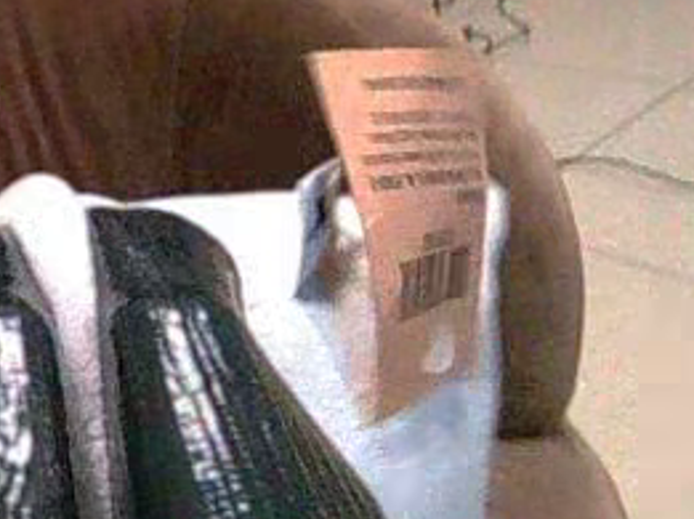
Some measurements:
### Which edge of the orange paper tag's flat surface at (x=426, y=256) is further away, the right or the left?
Right.

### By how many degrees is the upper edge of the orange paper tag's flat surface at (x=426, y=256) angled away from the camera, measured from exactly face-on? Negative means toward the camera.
1

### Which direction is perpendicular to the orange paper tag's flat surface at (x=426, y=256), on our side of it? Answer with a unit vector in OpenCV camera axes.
[0.81, -0.01, -0.59]

